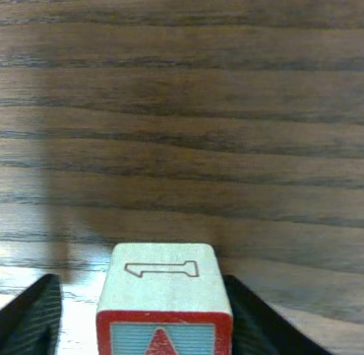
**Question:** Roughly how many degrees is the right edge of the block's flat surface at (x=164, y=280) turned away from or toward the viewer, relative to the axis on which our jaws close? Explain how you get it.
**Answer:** Normal (right, down, forward): x=0.02, y=-0.95, z=-0.30
Line between the fingertips: x=0.99, y=0.01, z=0.14
Result: 2 degrees toward.

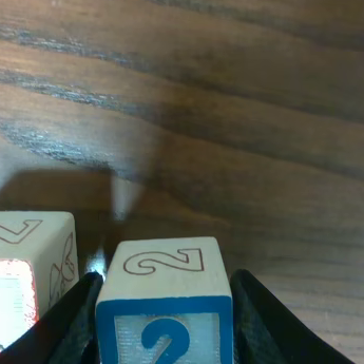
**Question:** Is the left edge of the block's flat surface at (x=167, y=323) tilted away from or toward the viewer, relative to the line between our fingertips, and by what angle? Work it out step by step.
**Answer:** Normal (right, down, forward): x=0.06, y=0.16, z=-0.99
Line between the fingertips: x=1.00, y=0.01, z=0.05
Result: 0 degrees.

